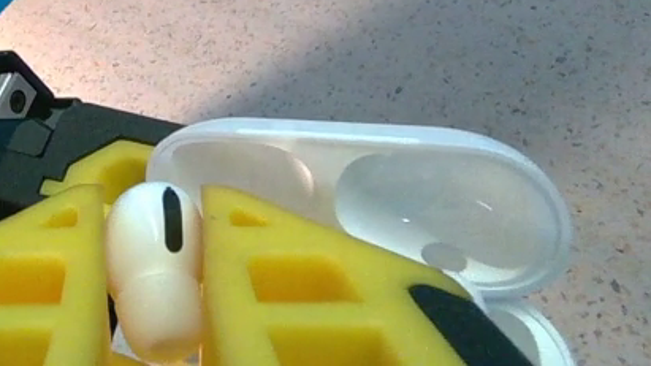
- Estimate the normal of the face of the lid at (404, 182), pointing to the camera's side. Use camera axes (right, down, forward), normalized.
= [-0.29, 0.43, -0.86]
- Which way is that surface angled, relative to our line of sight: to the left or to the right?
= left
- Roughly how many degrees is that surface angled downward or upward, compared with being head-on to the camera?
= down by 26 degrees
